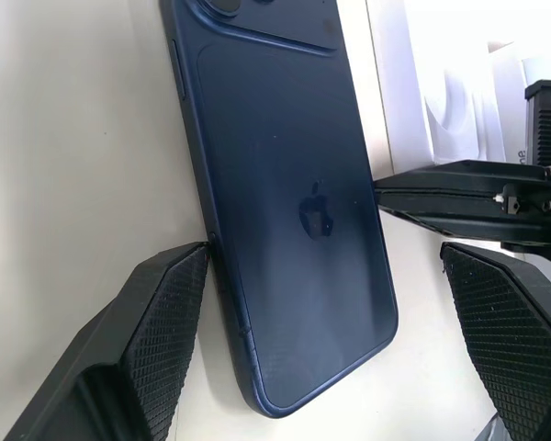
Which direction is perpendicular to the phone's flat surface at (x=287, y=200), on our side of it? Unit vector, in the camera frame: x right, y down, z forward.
[0.63, -0.12, -0.77]

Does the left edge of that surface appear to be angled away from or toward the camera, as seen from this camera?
toward the camera

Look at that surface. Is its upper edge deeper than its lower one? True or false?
true

